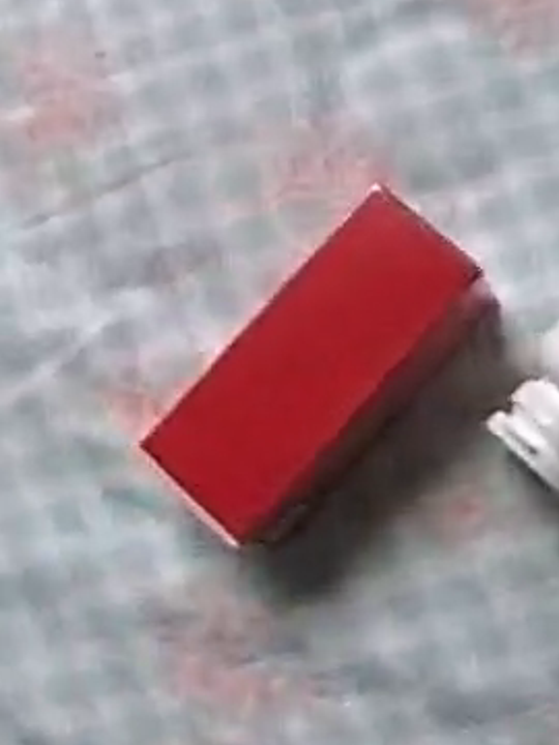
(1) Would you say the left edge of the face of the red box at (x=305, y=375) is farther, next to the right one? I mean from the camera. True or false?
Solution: true
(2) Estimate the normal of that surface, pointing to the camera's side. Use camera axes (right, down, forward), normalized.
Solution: [-0.23, -0.13, -0.96]
